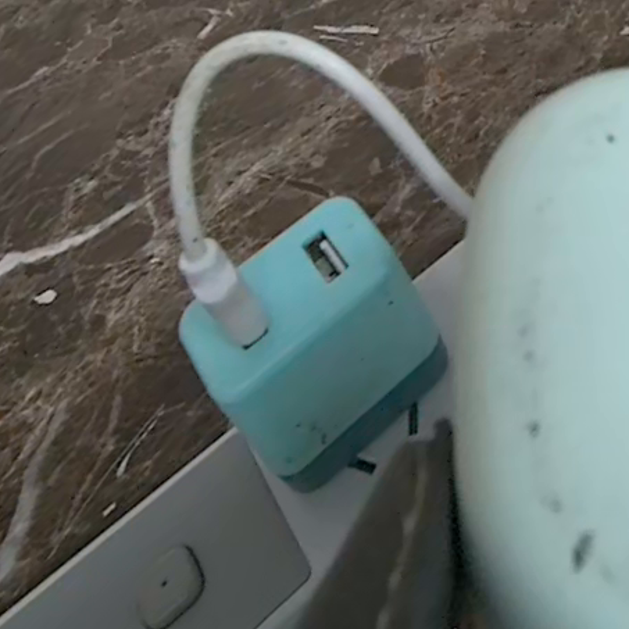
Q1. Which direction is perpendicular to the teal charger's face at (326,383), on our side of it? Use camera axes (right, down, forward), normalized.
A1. [0.46, 0.64, -0.62]

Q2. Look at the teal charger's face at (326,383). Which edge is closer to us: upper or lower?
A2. The upper edge

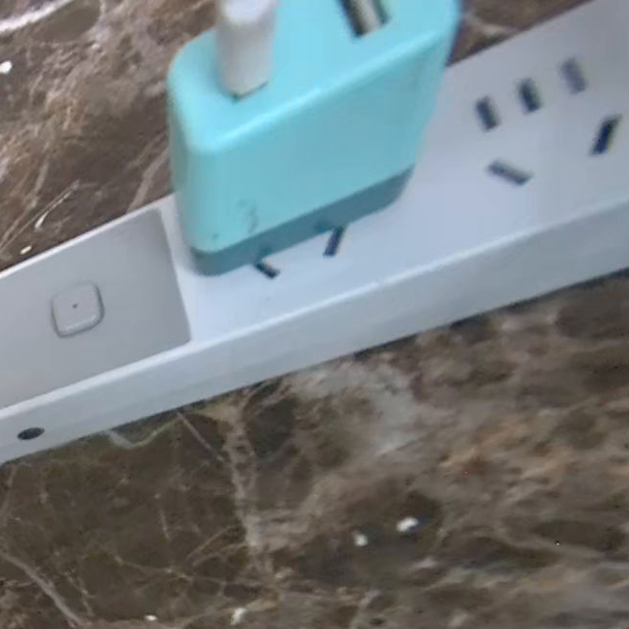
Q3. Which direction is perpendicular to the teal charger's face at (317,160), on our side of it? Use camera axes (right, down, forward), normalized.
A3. [0.33, 0.83, -0.45]

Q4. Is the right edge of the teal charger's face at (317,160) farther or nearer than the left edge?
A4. Farther

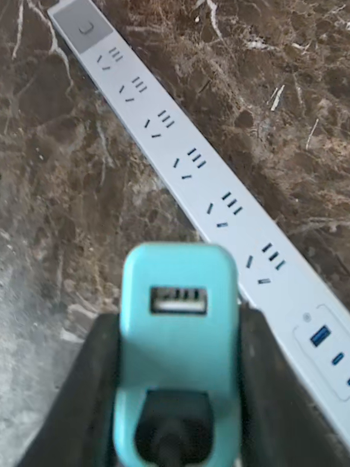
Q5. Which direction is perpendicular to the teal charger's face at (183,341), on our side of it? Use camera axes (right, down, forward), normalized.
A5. [-0.05, -0.12, -0.99]

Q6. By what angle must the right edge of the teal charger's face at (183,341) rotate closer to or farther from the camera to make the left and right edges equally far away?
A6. Turn it 2° farther from the camera

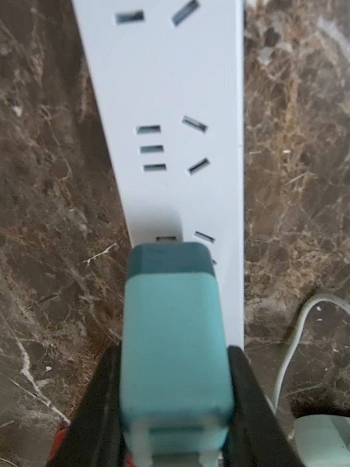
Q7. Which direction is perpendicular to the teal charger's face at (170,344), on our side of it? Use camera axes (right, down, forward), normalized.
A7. [-0.01, -0.61, -0.79]

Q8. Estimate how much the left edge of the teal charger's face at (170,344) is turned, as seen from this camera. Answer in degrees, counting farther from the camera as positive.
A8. 1

